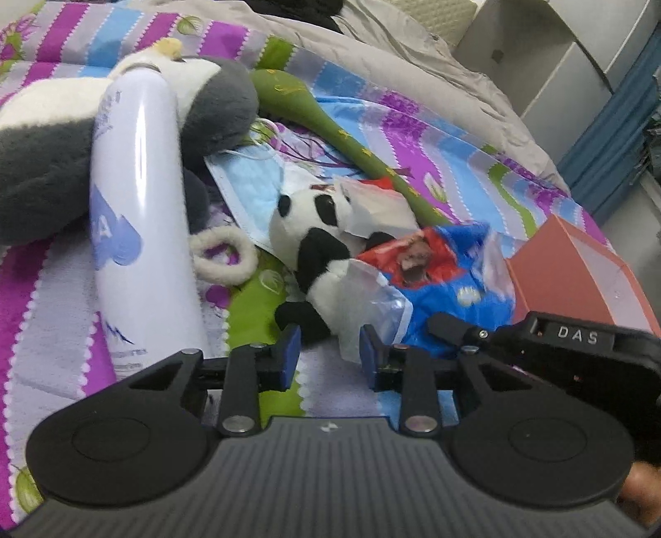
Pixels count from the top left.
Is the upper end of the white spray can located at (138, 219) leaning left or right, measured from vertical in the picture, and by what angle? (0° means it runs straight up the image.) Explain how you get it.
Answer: Ends: upper (146, 65); lower (161, 371)
Result: 3 degrees left
